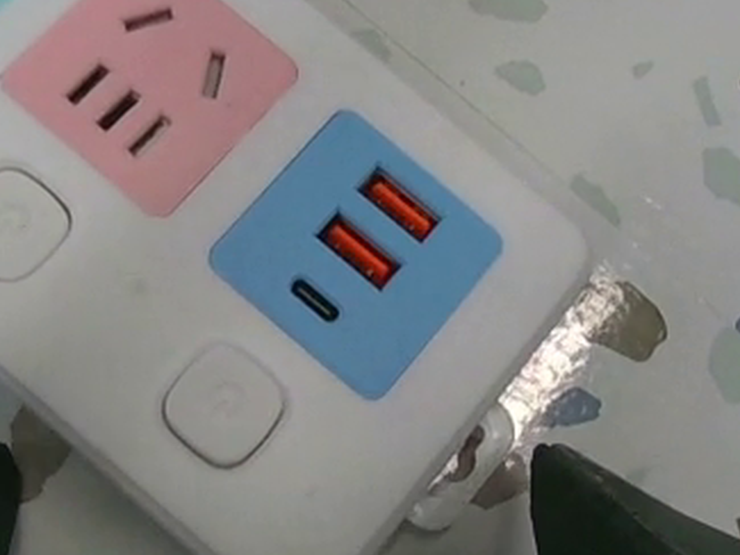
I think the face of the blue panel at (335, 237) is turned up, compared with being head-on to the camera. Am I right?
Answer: Yes.
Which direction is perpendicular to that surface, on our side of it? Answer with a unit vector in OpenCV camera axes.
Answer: (0.18, -0.24, -0.95)
